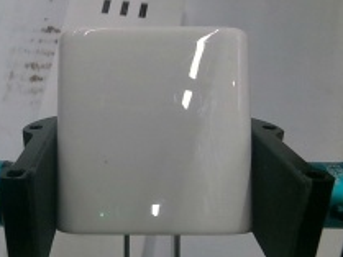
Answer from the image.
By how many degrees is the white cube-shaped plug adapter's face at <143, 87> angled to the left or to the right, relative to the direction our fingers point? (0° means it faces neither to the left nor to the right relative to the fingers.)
left by 5°
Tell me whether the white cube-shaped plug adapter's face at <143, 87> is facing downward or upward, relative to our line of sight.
up
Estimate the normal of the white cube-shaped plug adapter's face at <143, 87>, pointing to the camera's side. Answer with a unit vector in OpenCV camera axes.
[0.07, -0.13, -0.99]
